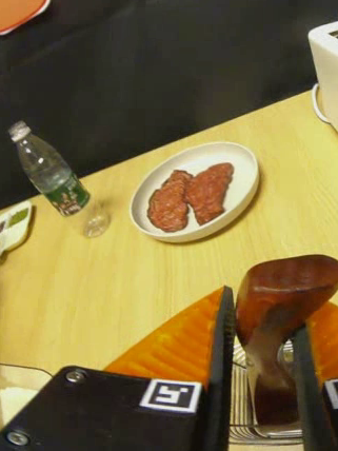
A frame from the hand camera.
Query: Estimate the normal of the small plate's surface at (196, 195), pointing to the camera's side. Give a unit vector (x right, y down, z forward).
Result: (-0.47, -0.60, -0.65)
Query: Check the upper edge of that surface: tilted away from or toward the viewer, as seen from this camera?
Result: Away from the viewer.
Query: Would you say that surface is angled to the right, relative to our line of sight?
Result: No.
